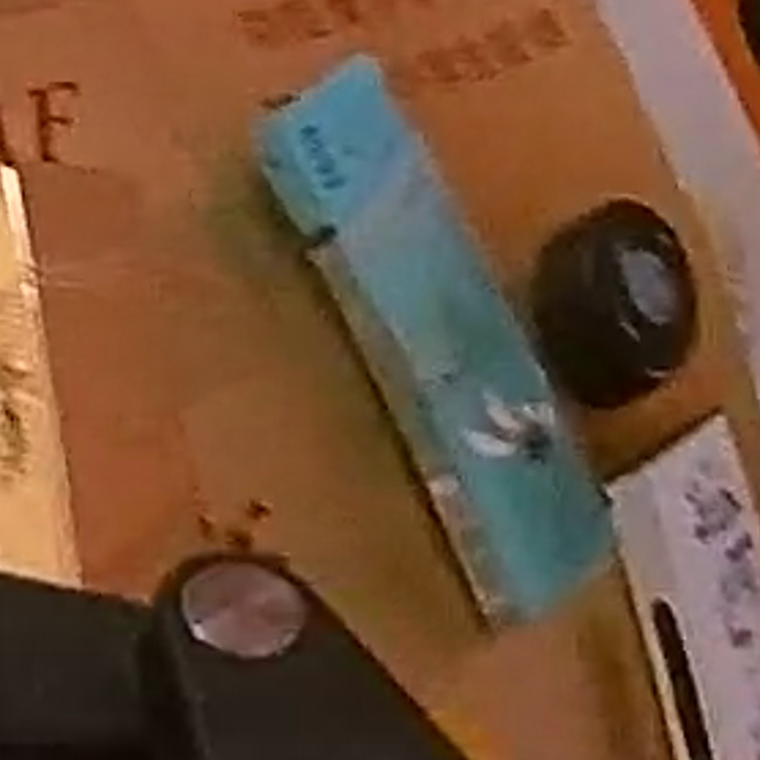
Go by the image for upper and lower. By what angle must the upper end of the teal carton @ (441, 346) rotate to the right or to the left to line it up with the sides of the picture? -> turn it 25 degrees right
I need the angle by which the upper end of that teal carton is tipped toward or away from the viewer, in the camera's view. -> 1 degree toward
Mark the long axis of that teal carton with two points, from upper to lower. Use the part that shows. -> (308, 84) and (554, 613)
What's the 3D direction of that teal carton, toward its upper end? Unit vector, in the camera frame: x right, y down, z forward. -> (-0.47, -0.88, -0.02)
